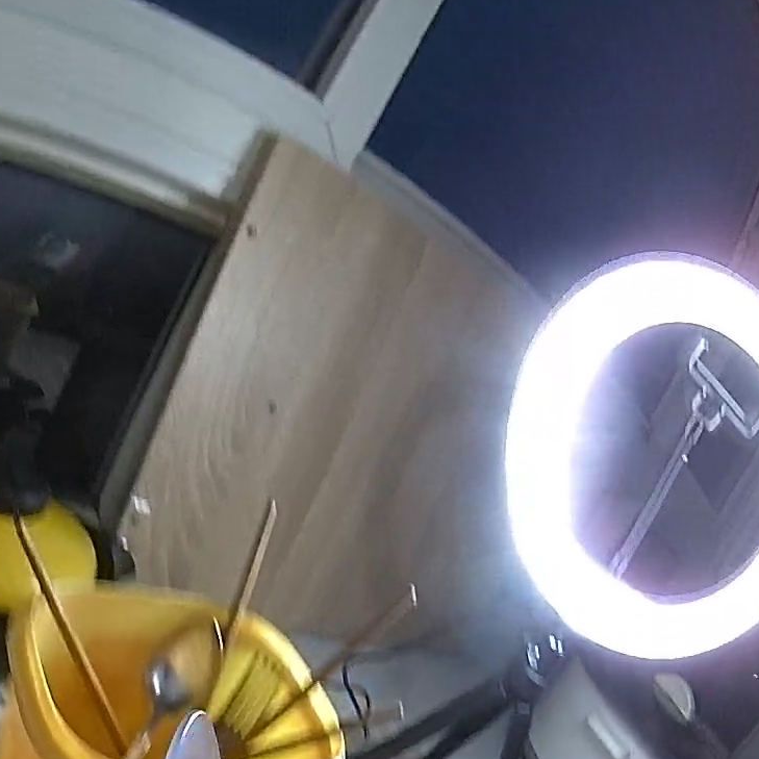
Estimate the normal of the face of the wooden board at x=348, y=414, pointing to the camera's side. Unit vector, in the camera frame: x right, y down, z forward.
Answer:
(0.63, 0.27, -0.73)
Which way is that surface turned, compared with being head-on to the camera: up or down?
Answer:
Down
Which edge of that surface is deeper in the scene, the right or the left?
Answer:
Right
